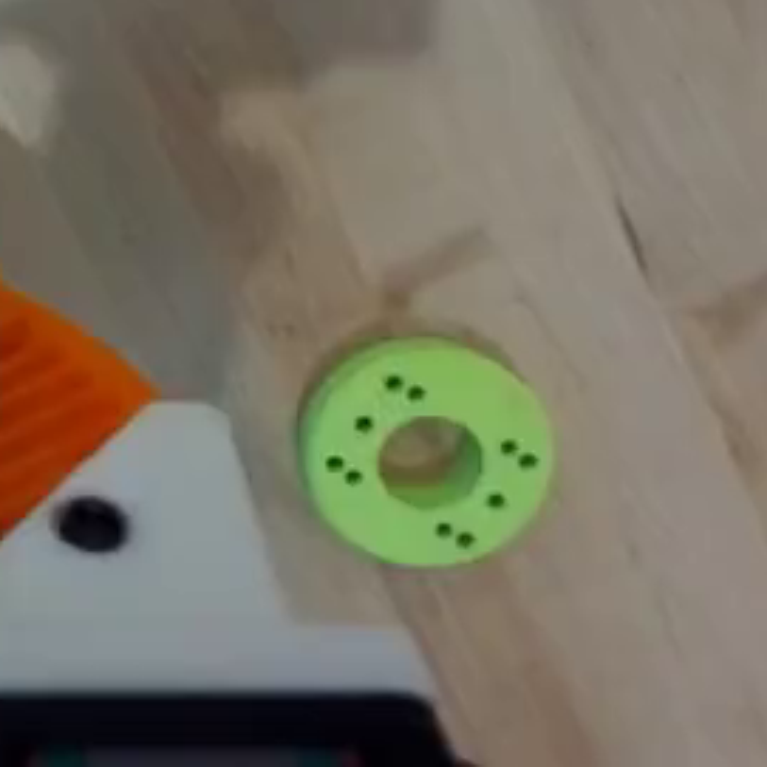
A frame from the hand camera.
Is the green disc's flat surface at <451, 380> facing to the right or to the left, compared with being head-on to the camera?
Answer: right
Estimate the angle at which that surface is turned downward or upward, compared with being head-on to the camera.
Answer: down by 19°
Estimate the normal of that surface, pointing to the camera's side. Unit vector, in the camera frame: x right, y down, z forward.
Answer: [0.25, 0.32, -0.91]
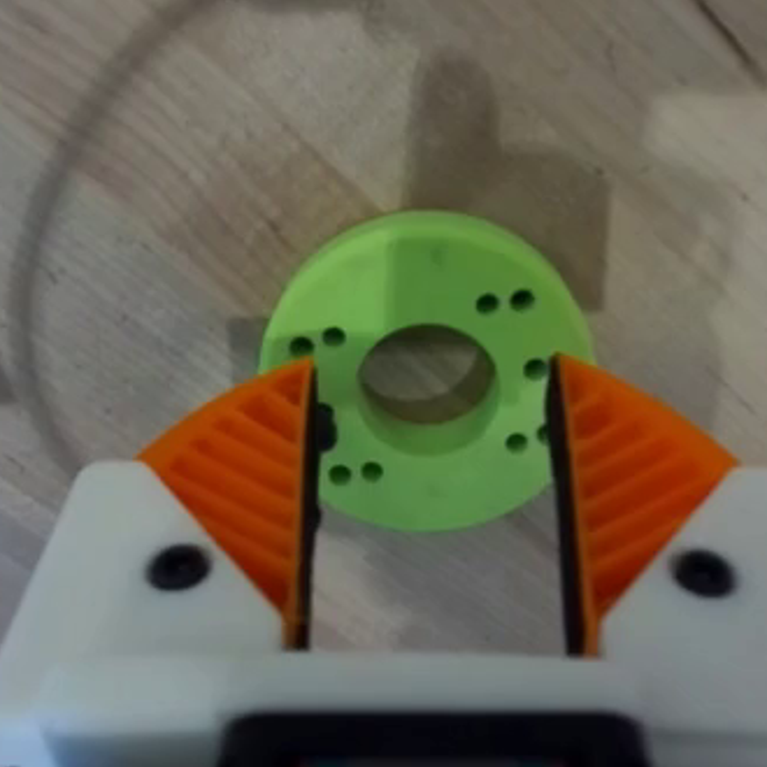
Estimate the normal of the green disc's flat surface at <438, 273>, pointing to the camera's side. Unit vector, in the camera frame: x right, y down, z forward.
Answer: [-0.04, 0.43, -0.90]
